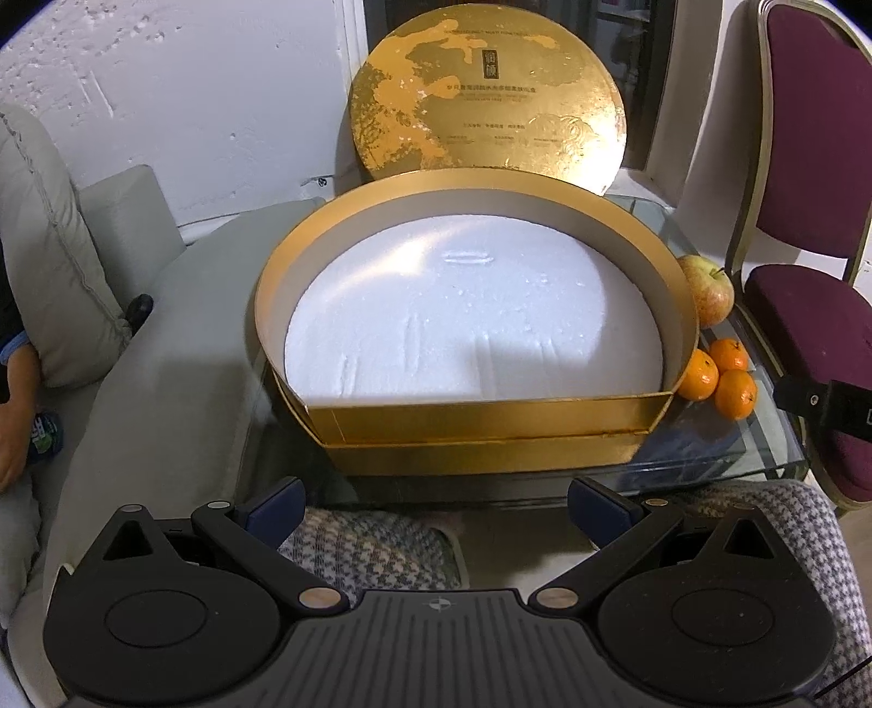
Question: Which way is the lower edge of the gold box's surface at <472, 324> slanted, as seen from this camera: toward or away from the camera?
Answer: toward

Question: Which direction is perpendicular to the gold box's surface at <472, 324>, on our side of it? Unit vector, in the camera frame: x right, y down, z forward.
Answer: (-0.03, -0.65, -0.76)

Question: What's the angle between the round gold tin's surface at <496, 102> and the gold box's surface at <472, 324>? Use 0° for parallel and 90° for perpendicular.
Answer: 52 degrees

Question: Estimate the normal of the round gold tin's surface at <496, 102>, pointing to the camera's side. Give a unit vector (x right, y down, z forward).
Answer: (-0.05, 0.21, -0.98)

